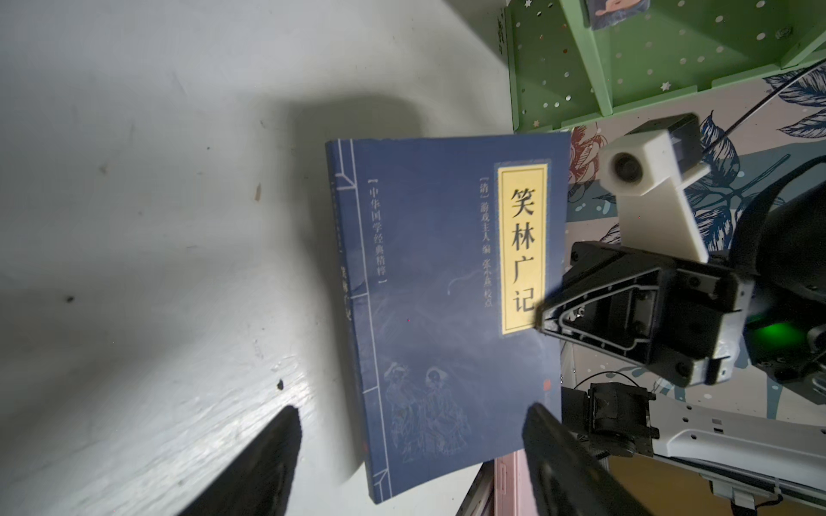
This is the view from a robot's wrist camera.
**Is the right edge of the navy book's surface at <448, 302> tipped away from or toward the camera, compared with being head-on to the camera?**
away

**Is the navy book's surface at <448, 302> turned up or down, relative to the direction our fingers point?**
up

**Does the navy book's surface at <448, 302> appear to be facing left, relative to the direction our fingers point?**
no

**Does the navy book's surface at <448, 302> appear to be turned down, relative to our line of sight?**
yes

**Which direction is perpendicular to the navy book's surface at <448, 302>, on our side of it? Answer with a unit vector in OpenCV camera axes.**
x=0.35, y=0.19, z=-0.92

